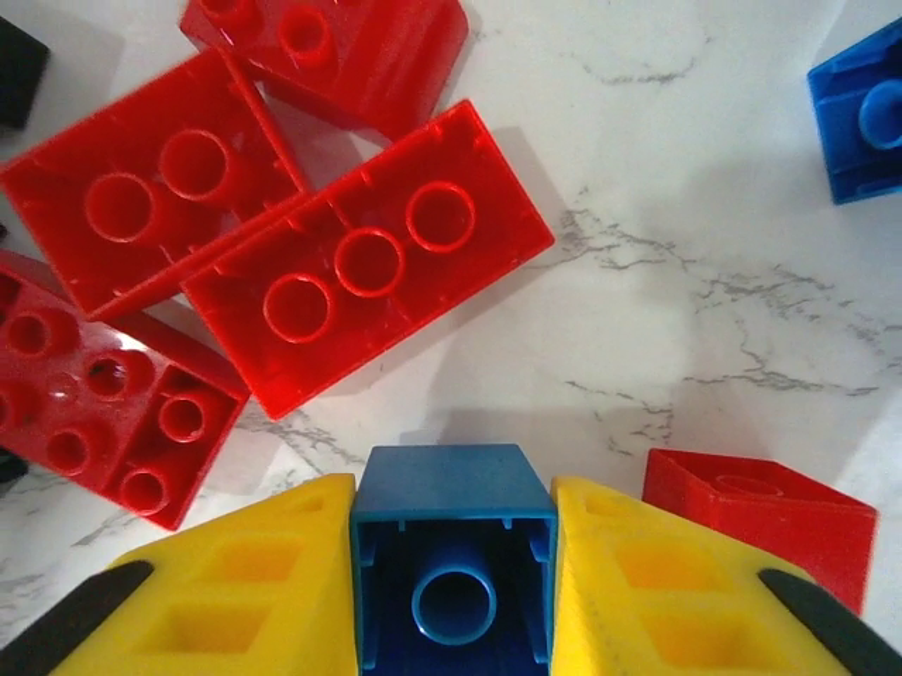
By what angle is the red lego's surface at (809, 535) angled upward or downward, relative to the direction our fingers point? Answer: 26° upward.
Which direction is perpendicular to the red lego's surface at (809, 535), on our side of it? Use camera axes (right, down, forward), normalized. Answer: [0.03, 0.07, -1.00]
